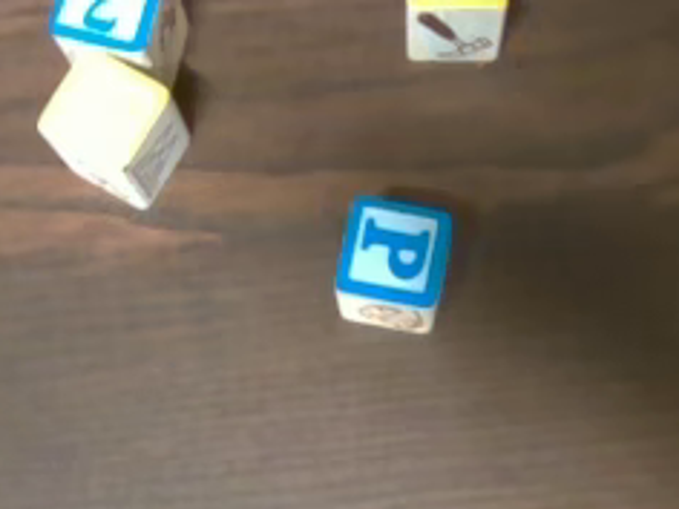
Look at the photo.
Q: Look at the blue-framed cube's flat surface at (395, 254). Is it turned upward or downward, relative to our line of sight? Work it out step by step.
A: Normal (right, down, forward): (-0.08, -0.34, -0.94)
Result: up
